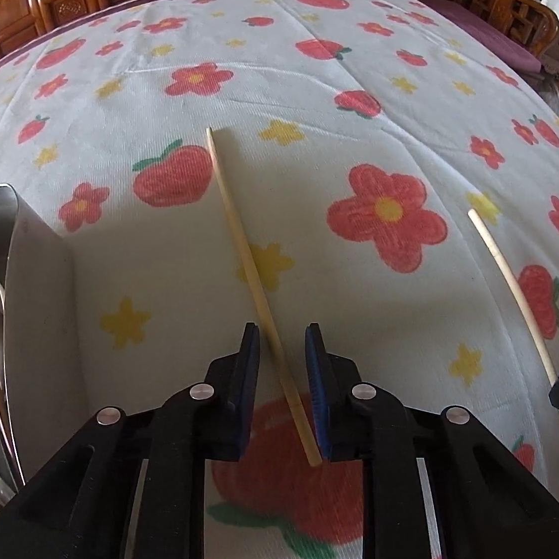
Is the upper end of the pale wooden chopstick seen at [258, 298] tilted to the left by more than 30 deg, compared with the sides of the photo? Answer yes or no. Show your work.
Ends: upper [206, 128]; lower [319, 465]
Result: no
